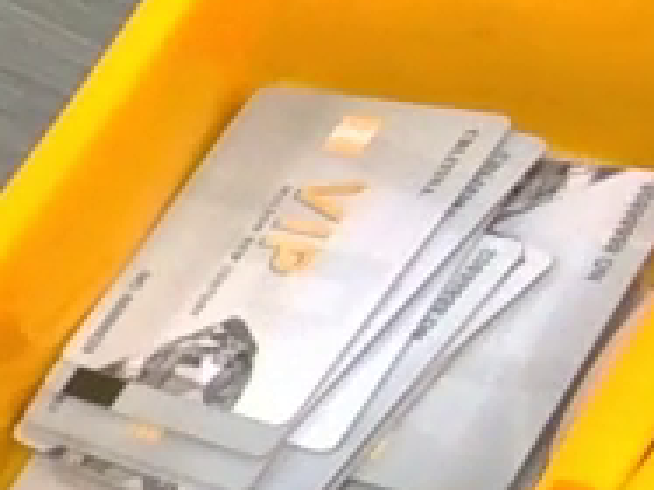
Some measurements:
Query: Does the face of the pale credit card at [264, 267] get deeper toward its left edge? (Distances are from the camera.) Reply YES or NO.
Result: YES
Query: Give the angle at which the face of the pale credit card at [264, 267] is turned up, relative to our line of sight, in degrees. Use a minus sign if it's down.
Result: 36
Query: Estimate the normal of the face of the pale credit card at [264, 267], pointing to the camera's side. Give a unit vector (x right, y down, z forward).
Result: x=-0.18, y=-0.58, z=-0.79
